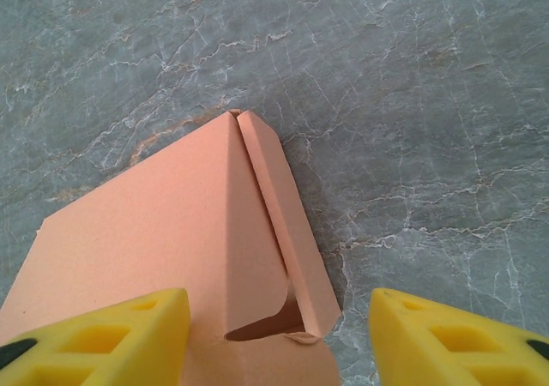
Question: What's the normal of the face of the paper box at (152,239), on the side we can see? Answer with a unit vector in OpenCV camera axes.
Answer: [-0.53, -0.47, -0.71]

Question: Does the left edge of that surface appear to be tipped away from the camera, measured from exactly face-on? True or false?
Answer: True

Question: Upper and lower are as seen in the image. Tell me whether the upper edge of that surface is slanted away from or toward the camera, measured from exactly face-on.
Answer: Away

